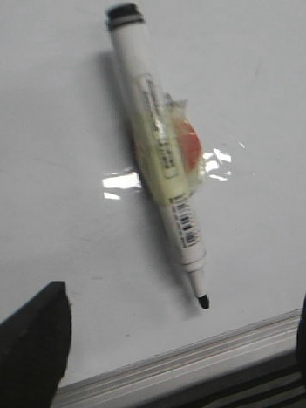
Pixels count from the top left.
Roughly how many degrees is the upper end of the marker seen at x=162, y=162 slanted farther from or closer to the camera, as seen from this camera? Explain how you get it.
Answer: Ends: upper x=116, y=6; lower x=204, y=309
Axis, lower to upper (right, down, forward): x=-0.28, y=-0.93, z=-0.23
Result: closer to the camera by 9°
